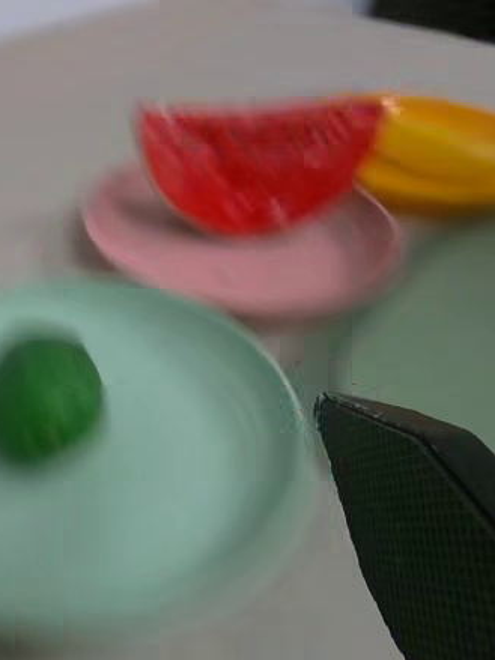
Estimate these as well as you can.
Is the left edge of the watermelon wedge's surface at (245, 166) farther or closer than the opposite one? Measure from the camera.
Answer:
Closer.
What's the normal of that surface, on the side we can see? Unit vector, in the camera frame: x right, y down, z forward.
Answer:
(0.33, 0.17, -0.93)
